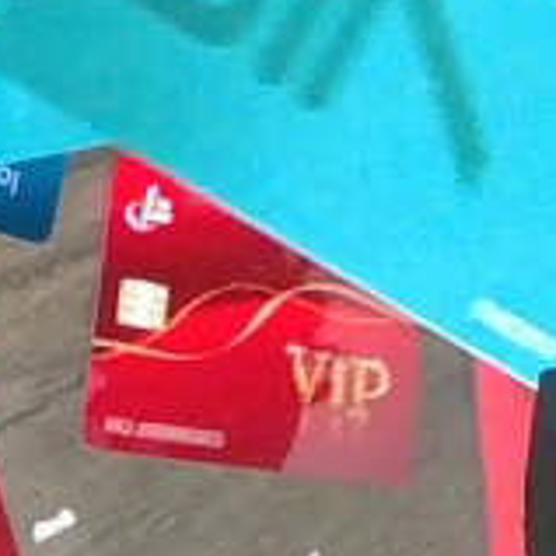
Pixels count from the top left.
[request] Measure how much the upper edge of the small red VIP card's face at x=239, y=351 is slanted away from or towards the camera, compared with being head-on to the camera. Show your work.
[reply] Normal (right, down, forward): [0.66, -0.07, -0.75]
Result: Away by 2 degrees
